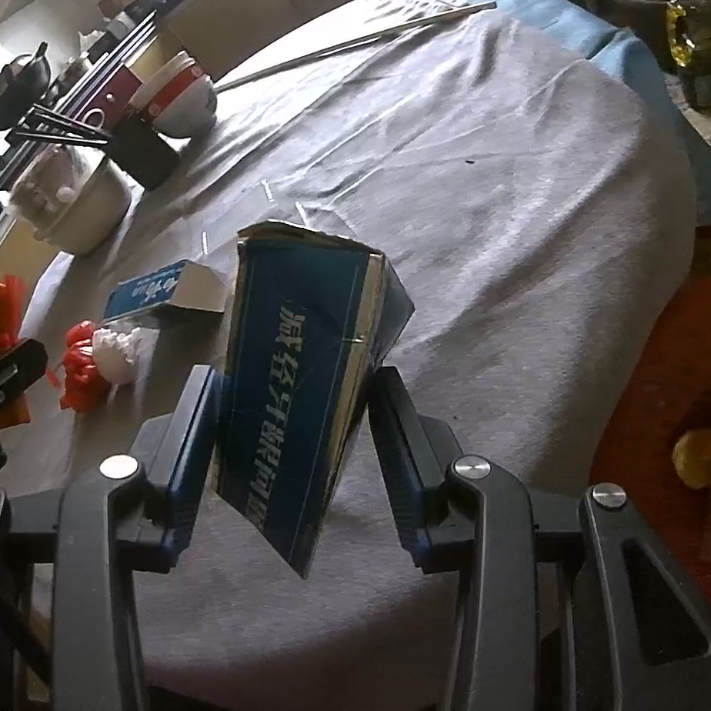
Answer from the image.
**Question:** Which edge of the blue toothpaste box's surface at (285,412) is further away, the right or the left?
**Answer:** Left.

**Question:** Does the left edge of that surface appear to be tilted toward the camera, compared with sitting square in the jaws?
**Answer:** No.

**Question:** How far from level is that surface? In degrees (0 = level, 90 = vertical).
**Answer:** 31°.

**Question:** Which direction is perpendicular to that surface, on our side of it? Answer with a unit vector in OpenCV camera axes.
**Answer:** x=-0.45, y=0.07, z=-0.89

